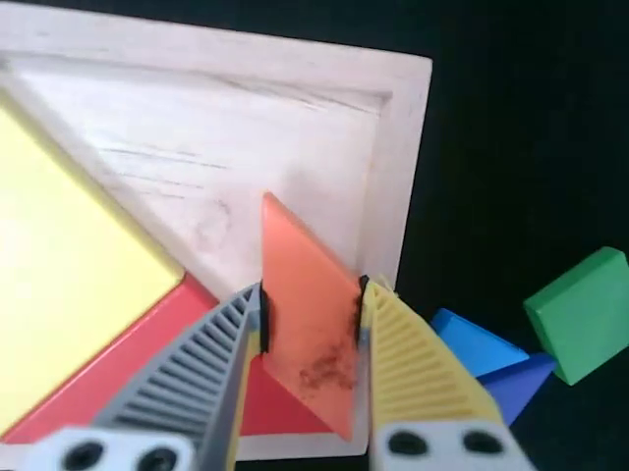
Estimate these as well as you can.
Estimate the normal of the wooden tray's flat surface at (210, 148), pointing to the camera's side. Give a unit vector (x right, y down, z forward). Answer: [0.20, 0.26, -0.95]
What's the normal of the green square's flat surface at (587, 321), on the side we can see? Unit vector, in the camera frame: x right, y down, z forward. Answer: [0.19, 0.24, -0.95]
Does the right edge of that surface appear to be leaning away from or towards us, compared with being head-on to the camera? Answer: away
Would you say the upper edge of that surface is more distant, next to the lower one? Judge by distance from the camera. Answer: no
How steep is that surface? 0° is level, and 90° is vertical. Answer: 2°
